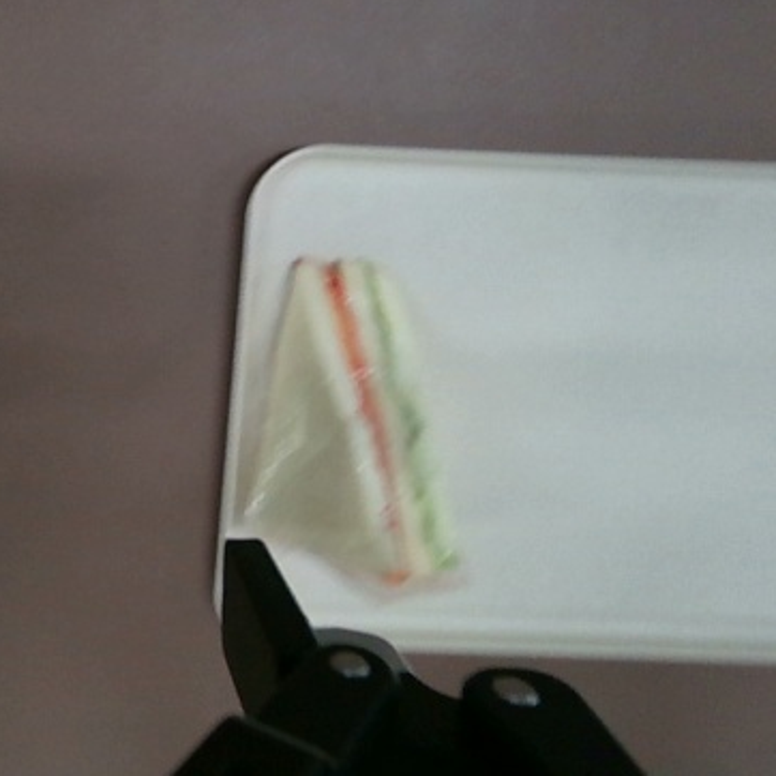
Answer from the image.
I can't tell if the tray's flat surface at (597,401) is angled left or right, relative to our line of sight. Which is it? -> right
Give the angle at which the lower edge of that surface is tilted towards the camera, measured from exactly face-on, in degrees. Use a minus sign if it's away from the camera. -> -22
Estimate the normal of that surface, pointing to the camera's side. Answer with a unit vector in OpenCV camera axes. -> (0.32, 0.32, -0.89)
